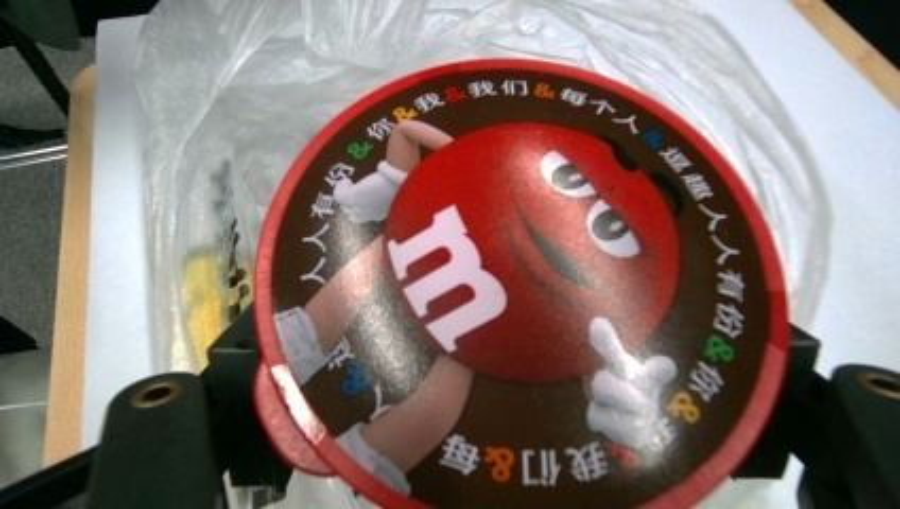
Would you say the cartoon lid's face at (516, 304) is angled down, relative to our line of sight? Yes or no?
No
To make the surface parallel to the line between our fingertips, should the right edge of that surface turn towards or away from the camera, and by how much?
0°
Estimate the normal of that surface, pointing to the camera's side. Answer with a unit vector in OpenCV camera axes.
[0.00, -0.41, -0.91]
